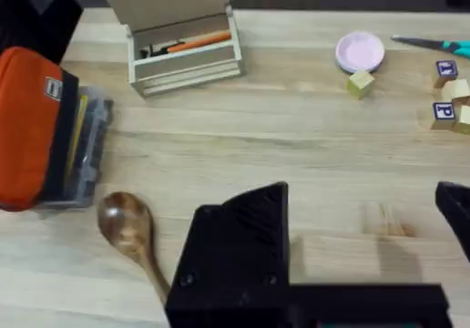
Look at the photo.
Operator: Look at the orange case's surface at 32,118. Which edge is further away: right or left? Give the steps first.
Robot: Normal (right, down, forward): [0.87, -0.12, -0.48]
Result: Right
